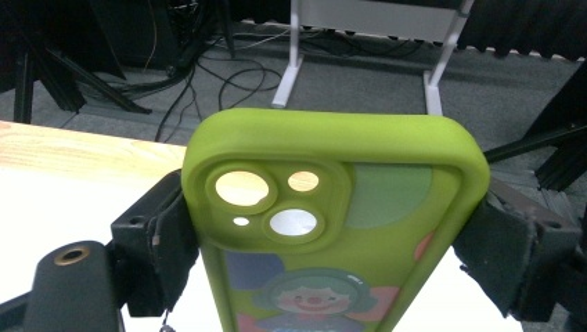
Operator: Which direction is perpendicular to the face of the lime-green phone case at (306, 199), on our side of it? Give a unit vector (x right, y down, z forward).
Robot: [0.00, 0.60, -0.80]
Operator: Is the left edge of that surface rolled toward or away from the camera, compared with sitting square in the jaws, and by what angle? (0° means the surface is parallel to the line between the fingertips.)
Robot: 0°.
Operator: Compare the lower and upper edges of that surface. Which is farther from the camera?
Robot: Lower.
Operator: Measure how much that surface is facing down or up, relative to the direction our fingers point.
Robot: Down by 19°.
